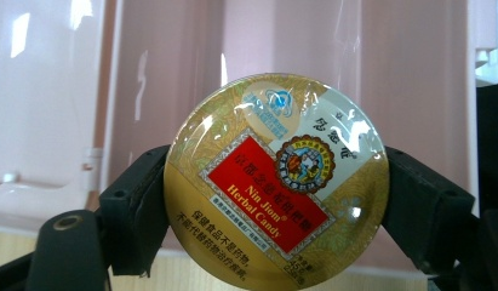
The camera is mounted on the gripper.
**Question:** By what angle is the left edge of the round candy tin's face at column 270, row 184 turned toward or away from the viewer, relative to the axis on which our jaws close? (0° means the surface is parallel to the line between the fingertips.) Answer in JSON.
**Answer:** {"direction": "toward", "degrees": 1}

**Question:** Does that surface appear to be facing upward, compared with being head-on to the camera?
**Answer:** No

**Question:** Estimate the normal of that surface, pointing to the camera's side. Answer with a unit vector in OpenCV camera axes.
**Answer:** x=0.03, y=0.10, z=-0.99

